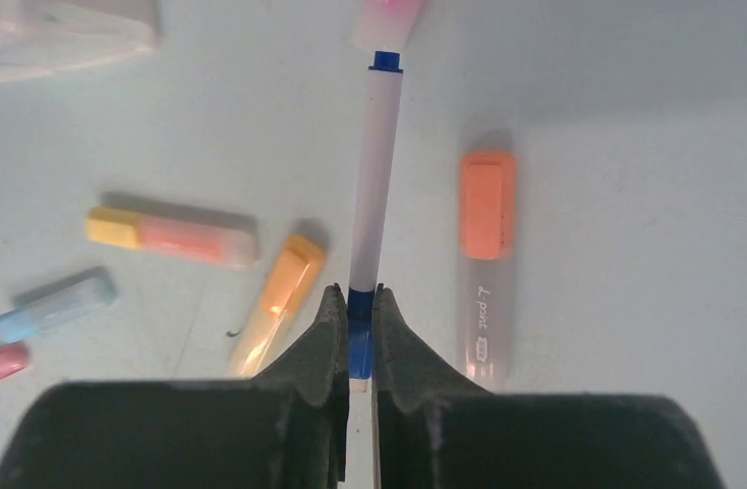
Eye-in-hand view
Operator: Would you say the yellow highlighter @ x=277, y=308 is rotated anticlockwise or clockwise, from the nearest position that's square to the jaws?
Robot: clockwise
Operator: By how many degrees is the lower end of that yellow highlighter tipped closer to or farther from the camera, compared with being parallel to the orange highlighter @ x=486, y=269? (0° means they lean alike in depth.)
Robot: farther from the camera by 14°
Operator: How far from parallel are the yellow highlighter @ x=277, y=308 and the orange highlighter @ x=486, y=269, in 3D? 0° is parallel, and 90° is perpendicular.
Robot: 31°
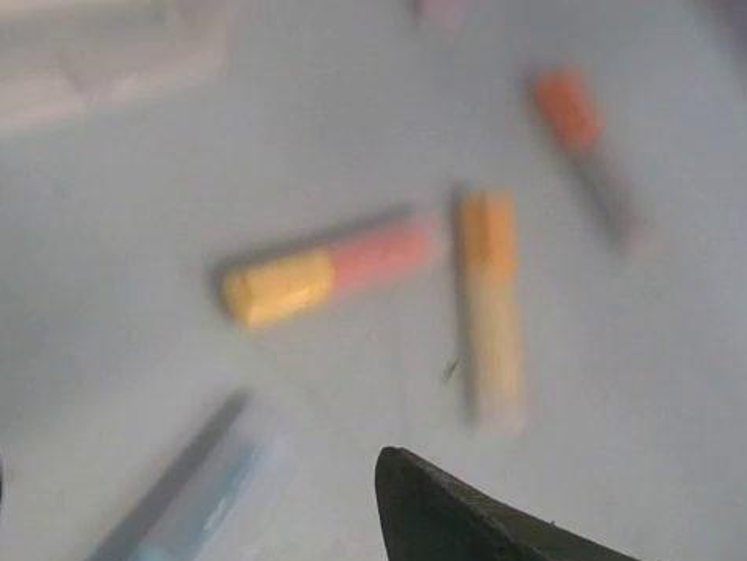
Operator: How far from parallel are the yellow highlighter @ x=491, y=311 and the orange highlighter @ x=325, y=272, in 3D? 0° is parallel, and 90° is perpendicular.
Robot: 66°
